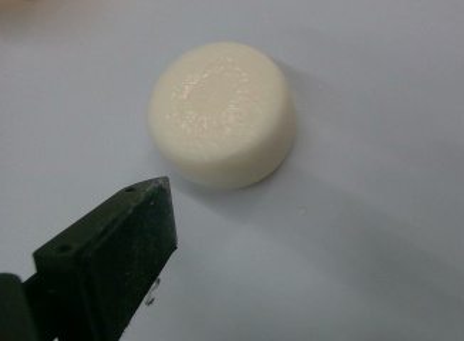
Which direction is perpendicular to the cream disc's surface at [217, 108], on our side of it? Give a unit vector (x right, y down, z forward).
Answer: [-0.27, -0.31, -0.91]
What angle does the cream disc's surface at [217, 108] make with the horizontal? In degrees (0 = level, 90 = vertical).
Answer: 2 deg
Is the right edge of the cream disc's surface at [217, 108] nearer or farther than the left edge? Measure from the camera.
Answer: nearer
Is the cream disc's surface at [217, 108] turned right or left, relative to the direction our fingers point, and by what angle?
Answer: 5 deg left
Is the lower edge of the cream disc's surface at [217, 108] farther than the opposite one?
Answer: no
